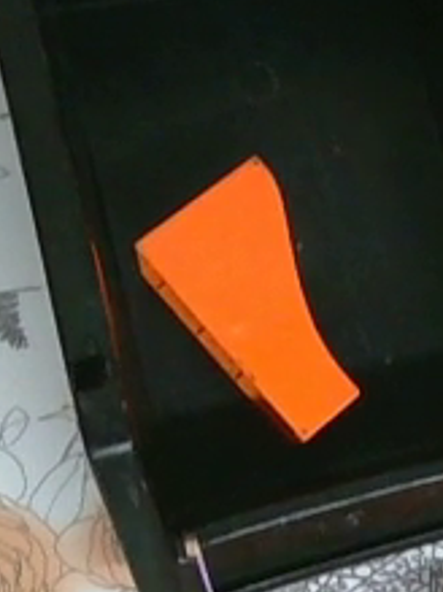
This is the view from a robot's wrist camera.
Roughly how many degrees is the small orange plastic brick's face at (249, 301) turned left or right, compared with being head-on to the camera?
3° right

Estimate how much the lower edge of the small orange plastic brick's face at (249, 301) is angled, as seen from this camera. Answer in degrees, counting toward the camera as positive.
11

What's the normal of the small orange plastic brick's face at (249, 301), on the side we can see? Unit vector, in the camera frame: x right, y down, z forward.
[0.03, -0.19, -0.98]

